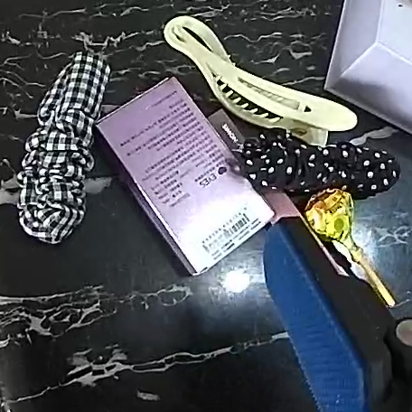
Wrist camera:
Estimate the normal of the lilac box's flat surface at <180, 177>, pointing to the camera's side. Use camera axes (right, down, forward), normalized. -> x=0.28, y=-0.20, z=-0.94
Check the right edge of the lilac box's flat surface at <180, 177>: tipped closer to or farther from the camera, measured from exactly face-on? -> farther
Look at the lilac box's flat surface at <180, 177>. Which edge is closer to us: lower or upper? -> lower
